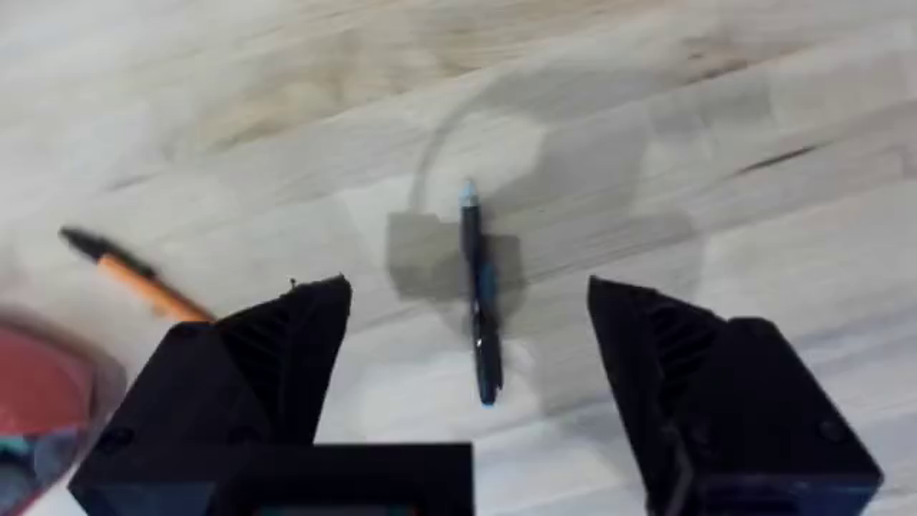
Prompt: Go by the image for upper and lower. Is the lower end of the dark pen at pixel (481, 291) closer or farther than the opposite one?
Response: Farther.

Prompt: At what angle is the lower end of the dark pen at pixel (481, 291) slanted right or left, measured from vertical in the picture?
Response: 6° right.

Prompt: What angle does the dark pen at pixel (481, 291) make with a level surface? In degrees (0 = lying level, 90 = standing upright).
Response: 0°.

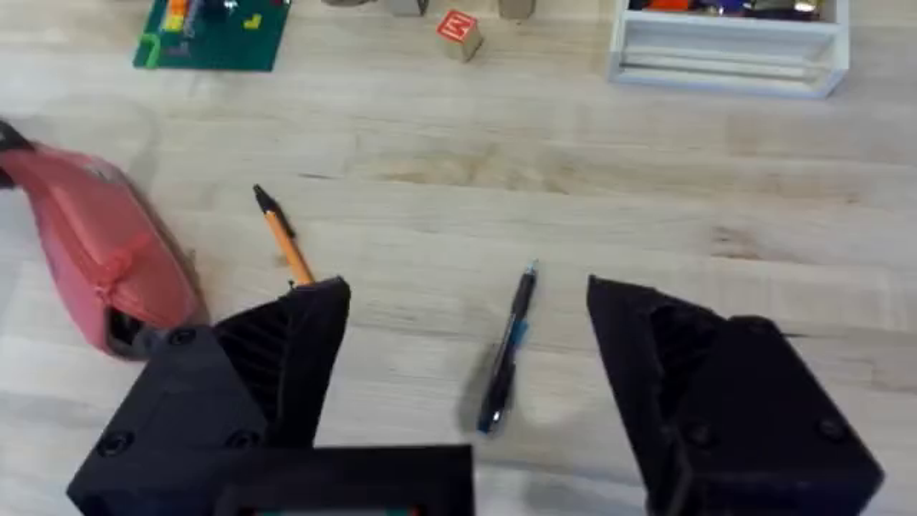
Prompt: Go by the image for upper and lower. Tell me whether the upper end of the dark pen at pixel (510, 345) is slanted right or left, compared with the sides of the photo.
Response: Right.

